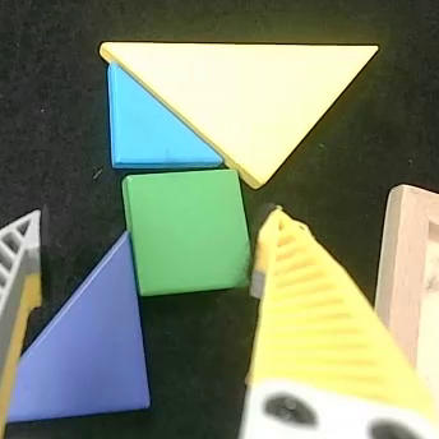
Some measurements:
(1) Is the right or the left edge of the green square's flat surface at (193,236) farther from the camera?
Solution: right
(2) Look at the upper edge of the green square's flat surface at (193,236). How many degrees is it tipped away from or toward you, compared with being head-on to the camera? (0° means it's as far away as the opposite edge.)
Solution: away by 9 deg
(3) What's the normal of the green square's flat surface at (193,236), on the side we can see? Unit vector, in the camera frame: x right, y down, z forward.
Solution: x=0.34, y=-0.18, z=-0.92
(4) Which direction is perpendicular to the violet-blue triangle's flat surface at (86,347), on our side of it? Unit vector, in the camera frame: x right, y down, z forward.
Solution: x=0.33, y=-0.19, z=-0.92
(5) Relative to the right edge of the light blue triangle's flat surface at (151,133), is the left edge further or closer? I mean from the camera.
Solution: closer
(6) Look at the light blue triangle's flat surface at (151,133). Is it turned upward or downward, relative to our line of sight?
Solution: up
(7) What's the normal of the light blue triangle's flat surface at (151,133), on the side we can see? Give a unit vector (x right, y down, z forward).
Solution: x=0.31, y=-0.20, z=-0.93
